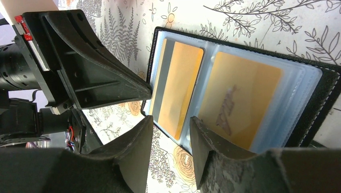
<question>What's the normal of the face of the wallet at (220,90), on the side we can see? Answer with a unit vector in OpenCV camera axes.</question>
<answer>x=-0.73, y=0.02, z=-0.68</answer>
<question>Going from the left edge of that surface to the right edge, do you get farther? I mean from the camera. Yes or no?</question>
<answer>No.</answer>
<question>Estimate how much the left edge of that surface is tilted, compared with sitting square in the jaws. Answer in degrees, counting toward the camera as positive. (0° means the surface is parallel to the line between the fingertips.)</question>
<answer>-46</answer>
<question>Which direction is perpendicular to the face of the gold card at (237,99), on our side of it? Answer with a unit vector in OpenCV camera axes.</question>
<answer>x=-0.72, y=0.01, z=-0.69</answer>
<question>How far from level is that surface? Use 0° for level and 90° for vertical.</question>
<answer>1°.</answer>
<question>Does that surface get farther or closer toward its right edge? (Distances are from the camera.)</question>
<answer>Closer.</answer>
